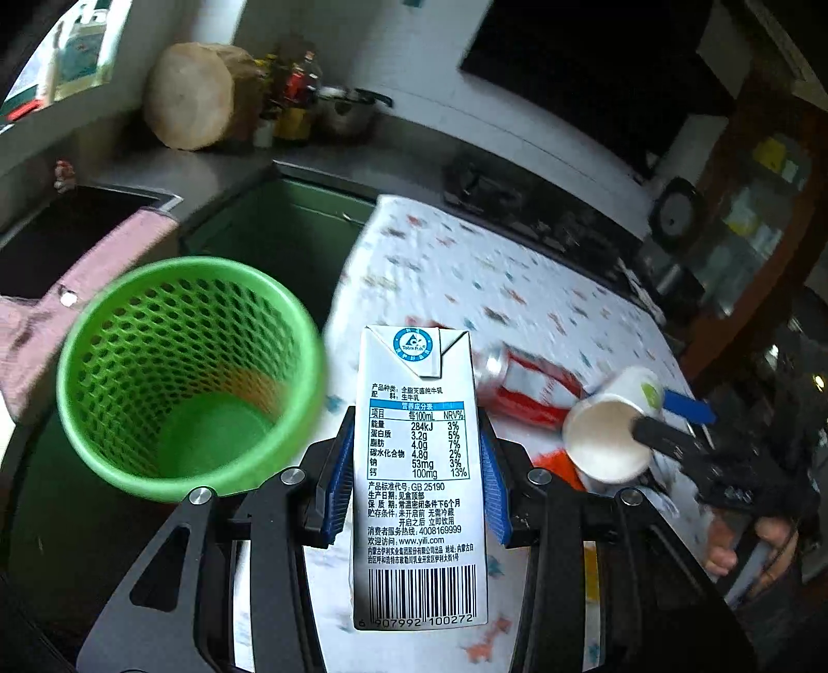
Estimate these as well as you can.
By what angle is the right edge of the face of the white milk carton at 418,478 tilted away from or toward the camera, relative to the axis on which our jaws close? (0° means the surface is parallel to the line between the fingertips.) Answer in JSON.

{"direction": "away", "degrees": 7}

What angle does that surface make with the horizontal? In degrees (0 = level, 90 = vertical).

17°

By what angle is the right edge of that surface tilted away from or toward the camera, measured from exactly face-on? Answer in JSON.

{"direction": "away", "degrees": 8}

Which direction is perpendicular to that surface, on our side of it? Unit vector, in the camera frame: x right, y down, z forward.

x=0.12, y=-0.54, z=-0.83

